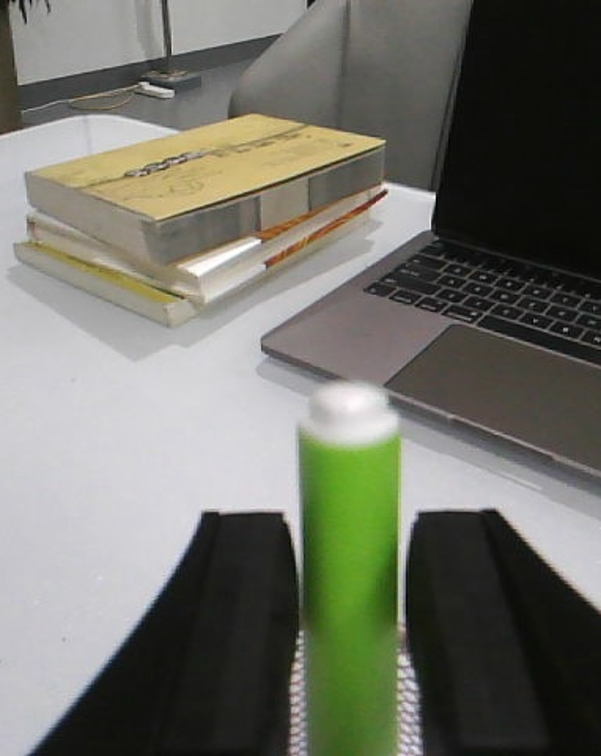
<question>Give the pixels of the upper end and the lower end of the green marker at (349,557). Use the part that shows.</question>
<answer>(344,383) and (354,755)</answer>
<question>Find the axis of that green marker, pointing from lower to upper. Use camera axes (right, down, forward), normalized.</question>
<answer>[-0.04, -0.95, -0.30]</answer>
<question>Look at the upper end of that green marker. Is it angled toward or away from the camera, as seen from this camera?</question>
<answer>toward</answer>
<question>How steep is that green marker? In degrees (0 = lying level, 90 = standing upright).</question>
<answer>73°</answer>
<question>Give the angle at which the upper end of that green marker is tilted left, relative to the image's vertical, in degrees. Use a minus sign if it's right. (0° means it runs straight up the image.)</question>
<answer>1</answer>
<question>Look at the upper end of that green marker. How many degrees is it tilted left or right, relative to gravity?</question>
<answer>left by 2°</answer>
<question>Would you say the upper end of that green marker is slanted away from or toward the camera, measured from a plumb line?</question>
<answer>away</answer>
